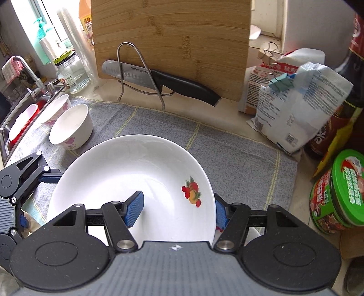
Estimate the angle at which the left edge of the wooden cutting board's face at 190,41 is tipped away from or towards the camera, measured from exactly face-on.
26 degrees away from the camera
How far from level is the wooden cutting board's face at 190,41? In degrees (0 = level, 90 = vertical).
72 degrees
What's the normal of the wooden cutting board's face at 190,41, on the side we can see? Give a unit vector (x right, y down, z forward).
(-0.49, 0.54, -0.68)
